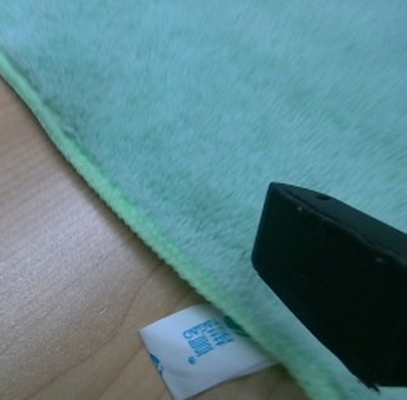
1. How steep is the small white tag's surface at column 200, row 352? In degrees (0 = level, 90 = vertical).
1 deg
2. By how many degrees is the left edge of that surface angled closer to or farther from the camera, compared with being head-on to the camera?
closer by 21 deg
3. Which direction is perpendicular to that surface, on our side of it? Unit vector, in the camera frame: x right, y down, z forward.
(0.36, -0.41, -0.84)
